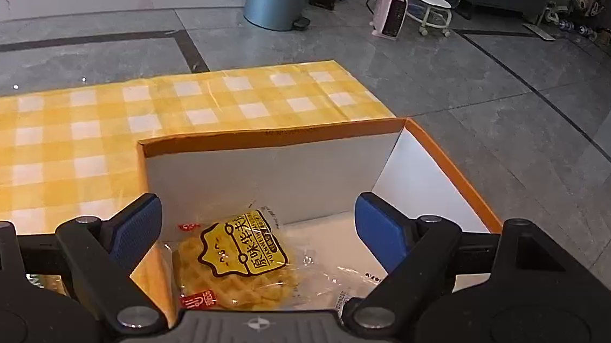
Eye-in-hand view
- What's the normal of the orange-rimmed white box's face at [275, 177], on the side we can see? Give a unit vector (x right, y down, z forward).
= x=0.42, y=0.70, z=-0.58
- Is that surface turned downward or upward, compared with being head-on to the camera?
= down
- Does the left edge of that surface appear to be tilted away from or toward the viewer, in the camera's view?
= toward
